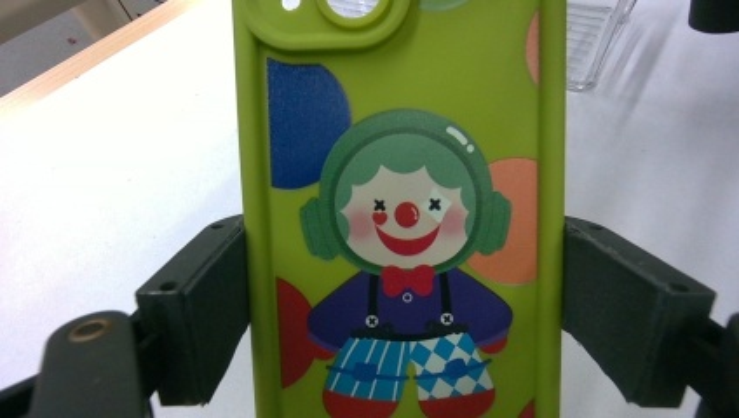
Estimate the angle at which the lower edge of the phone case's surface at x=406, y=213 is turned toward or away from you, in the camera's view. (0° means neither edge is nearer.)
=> 6 deg away
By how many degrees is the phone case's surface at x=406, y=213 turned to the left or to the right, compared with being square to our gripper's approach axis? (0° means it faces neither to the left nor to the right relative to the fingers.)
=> 1 deg left
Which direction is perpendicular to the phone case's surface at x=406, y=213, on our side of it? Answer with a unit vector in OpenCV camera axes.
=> (-0.01, 0.09, -1.00)
